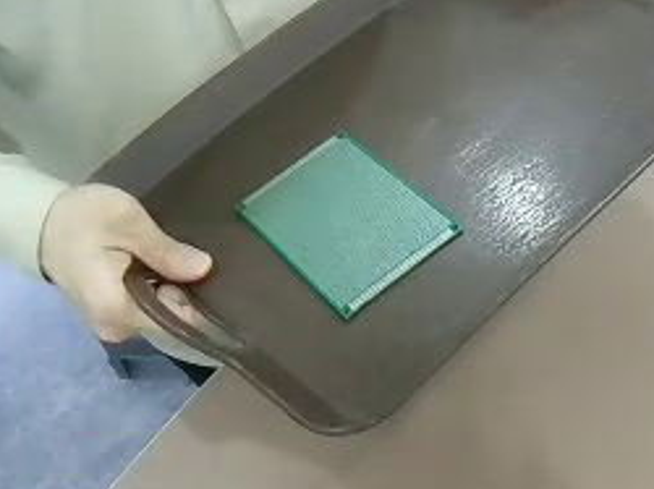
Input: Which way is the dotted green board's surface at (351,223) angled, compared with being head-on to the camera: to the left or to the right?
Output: Left
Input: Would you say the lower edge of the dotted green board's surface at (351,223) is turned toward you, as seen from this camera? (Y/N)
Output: Y
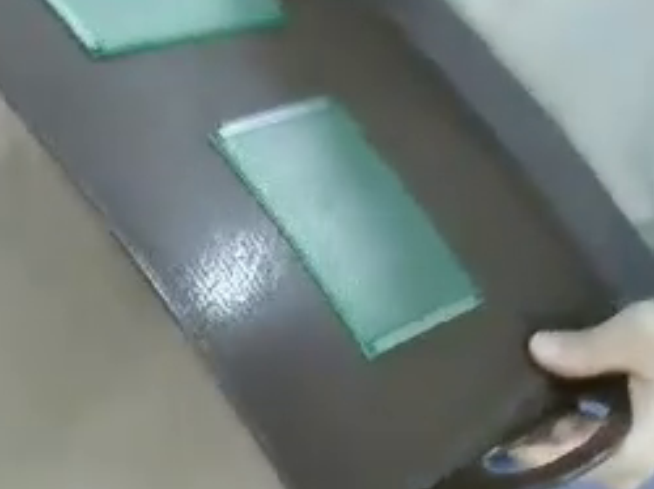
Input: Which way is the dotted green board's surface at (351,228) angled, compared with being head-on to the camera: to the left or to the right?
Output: Right
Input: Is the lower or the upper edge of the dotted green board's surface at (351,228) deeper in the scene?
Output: Upper
